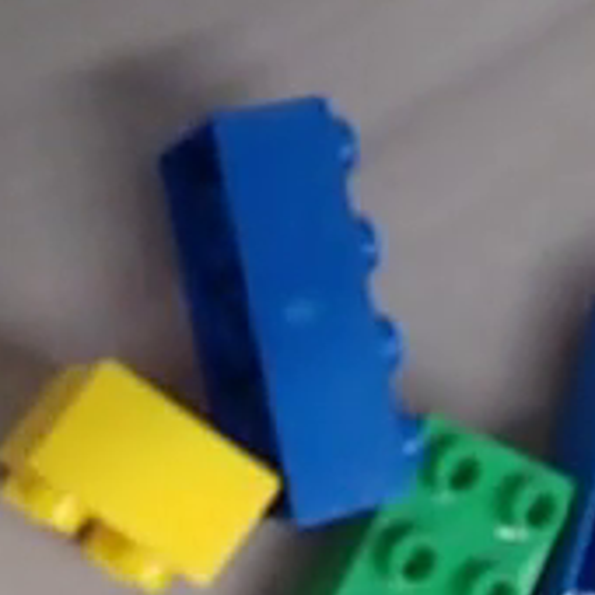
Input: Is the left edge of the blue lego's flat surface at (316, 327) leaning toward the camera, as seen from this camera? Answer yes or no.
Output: Yes.
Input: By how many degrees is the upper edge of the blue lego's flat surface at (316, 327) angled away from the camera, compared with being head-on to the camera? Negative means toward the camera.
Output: 3
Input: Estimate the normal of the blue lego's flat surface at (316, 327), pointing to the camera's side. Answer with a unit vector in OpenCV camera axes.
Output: x=0.35, y=-0.07, z=-0.93
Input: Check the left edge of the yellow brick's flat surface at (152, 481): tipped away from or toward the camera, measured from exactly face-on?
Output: Toward.
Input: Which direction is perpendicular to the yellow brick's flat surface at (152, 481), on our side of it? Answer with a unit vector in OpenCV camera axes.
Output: x=0.33, y=-0.06, z=-0.94
